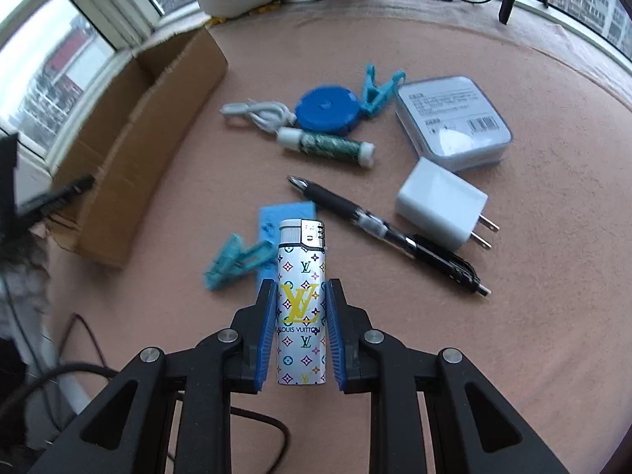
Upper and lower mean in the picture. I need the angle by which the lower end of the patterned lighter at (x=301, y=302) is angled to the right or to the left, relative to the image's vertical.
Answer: 1 deg right
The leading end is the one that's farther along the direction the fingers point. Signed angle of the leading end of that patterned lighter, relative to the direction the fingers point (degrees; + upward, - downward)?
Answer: 53
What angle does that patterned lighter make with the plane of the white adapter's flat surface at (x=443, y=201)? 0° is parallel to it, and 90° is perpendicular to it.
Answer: 1 deg
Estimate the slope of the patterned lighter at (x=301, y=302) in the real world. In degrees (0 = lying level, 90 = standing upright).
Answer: 1 deg
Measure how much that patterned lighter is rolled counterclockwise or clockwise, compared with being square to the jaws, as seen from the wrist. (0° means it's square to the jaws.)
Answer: 1 deg CCW
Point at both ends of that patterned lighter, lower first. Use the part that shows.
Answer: (x=302, y=384) and (x=300, y=219)
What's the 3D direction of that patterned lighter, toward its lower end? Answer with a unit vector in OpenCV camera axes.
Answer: [0.03, 0.95, -0.32]
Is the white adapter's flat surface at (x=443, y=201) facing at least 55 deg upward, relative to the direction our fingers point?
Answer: no
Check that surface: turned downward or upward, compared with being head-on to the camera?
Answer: up
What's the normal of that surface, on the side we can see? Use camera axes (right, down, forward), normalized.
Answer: [-0.22, -0.29, -0.93]
